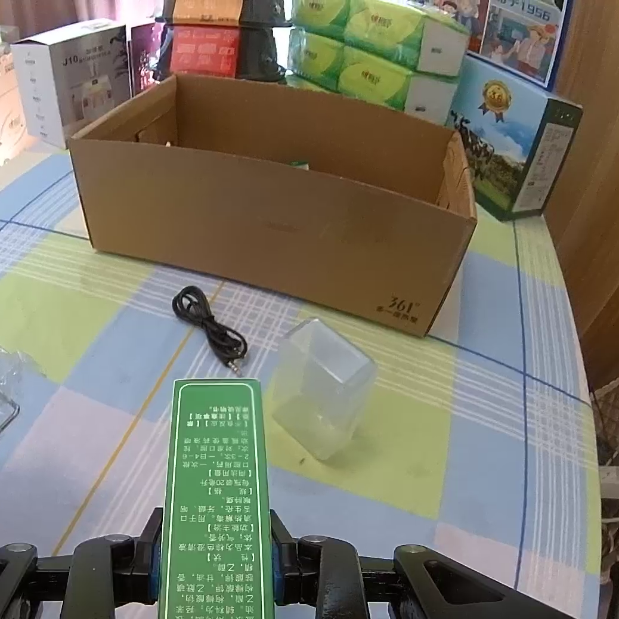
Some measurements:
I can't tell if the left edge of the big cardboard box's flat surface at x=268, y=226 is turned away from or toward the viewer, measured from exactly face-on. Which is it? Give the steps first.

Normal (right, down, forward): (-0.24, 0.67, -0.70)
Result: Away from the viewer

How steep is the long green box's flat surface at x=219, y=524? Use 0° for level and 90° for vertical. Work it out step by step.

Normal (right, down, forward): (0.12, -0.78, -0.61)
Up: (0.16, -0.71, -0.68)
Result: 6°

